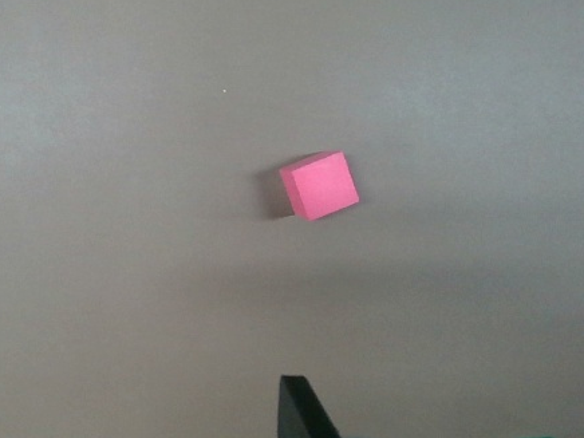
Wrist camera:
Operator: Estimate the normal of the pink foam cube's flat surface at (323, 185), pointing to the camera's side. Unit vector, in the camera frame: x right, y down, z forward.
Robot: x=0.24, y=0.12, z=-0.96
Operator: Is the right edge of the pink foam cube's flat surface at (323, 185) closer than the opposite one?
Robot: No
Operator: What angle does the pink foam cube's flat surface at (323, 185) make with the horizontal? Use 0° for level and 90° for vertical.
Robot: 0°
